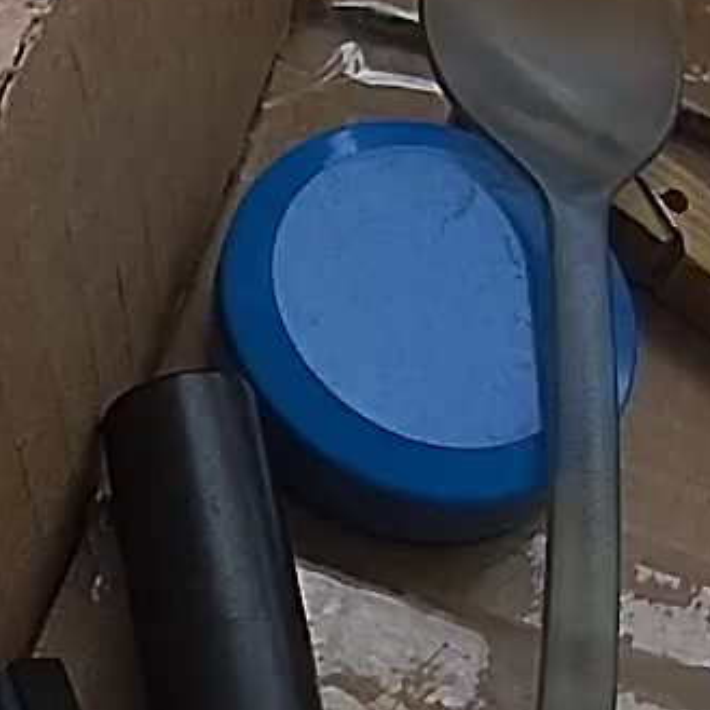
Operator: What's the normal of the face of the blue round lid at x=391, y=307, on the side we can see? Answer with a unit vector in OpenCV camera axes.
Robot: x=0.20, y=-0.49, z=-0.85
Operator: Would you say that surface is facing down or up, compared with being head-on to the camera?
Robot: Up.
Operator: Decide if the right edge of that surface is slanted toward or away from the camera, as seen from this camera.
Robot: Away.
